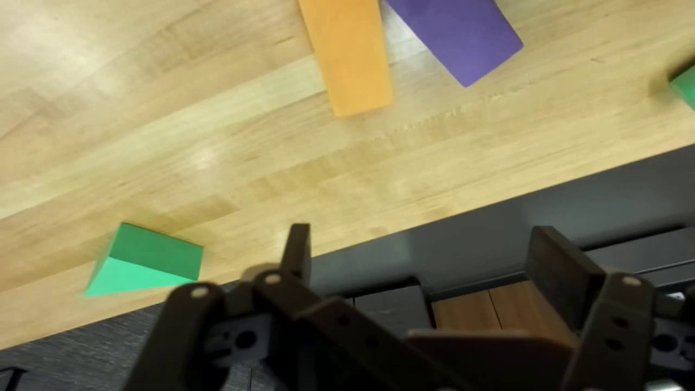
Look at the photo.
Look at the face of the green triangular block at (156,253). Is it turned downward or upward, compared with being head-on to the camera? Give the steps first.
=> Normal (right, down, forward): (0.63, -0.49, -0.60)
Result: Upward
